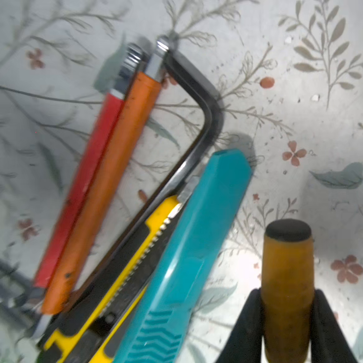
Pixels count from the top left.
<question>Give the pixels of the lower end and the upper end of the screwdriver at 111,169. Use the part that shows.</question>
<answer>39,336 and 168,38</answer>
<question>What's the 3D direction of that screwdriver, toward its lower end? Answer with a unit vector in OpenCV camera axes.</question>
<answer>[-0.40, 0.84, 0.38]</answer>
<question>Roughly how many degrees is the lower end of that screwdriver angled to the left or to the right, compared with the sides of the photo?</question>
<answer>23° left</answer>
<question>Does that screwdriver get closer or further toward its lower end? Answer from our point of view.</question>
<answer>further</answer>
